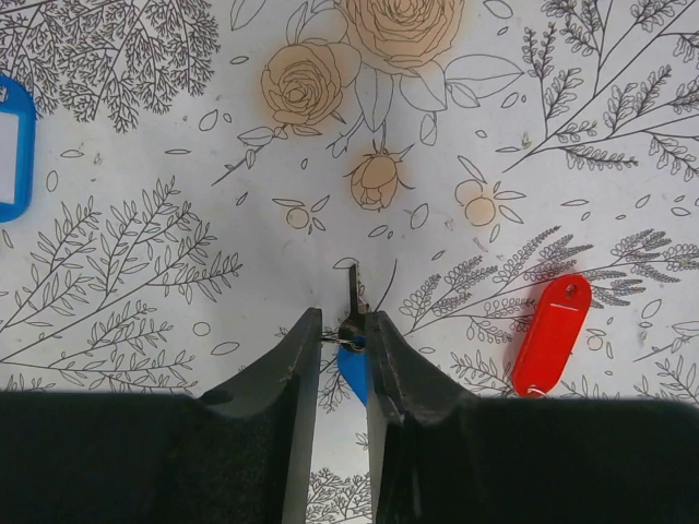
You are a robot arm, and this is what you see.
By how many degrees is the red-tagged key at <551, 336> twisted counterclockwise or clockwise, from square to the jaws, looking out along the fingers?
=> Clockwise by 21°
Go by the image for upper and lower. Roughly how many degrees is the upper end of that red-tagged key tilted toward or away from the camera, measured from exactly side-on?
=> Toward by 10°
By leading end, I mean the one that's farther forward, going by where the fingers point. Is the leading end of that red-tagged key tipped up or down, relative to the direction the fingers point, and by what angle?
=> Up by 51°
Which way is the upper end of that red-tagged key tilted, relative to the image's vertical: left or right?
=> Right
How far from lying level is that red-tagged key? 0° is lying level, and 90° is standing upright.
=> 1°
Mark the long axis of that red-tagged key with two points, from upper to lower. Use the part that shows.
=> <577, 274> and <526, 398>
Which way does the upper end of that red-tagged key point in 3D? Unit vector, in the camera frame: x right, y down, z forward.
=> x=0.29, y=-0.94, z=-0.17
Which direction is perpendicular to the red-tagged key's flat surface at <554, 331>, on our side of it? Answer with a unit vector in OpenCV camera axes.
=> x=0.17, y=0.22, z=-0.96
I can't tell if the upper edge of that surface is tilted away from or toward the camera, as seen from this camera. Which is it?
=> Toward
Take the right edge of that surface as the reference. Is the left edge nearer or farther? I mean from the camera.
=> Nearer
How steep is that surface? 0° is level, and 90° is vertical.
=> 10°
